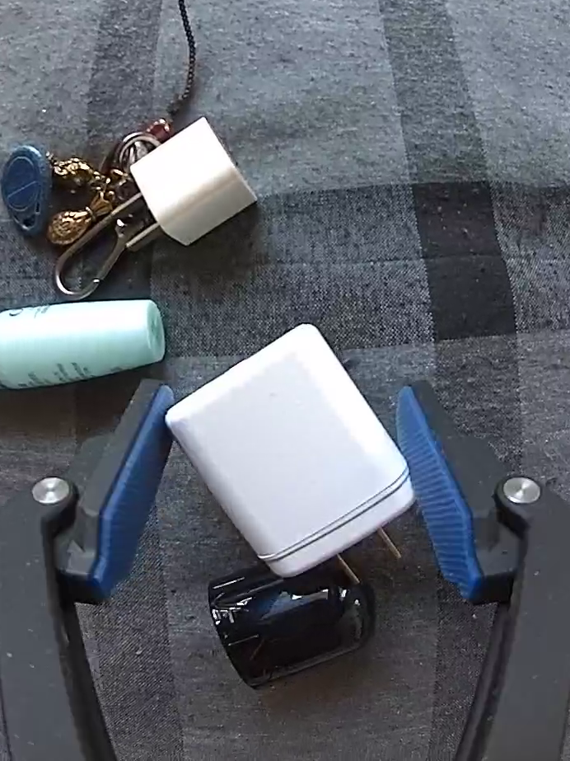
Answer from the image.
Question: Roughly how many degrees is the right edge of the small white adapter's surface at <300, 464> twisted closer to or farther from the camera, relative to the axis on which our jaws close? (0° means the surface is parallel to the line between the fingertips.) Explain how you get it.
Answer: Normal (right, down, forward): x=-0.05, y=0.04, z=-1.00
Line between the fingertips: x=1.00, y=0.00, z=0.00
Result: 3° closer to the camera

